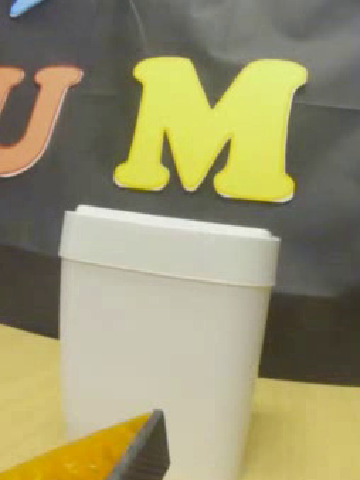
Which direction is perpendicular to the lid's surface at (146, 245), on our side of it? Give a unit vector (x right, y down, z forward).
x=-0.23, y=0.02, z=-0.97
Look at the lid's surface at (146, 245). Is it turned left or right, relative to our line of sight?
Left
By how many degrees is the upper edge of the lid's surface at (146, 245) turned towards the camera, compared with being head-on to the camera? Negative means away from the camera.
2
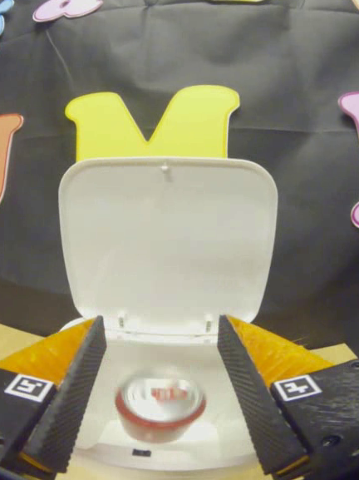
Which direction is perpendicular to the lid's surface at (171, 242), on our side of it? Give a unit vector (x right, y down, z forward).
x=-0.05, y=0.36, z=-0.93
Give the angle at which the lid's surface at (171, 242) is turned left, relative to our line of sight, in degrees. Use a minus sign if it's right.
5
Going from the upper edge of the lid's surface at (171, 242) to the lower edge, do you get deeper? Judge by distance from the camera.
Yep
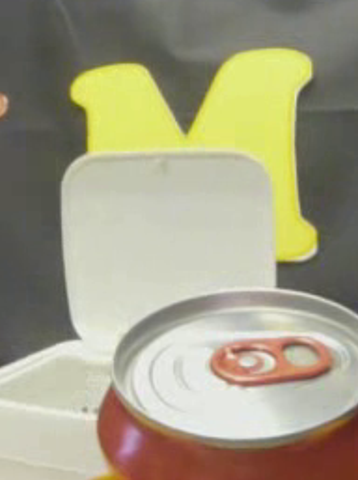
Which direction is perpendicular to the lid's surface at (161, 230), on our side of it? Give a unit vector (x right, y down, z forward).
x=-0.31, y=0.17, z=-0.94
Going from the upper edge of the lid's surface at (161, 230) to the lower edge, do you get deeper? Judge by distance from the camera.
Yep
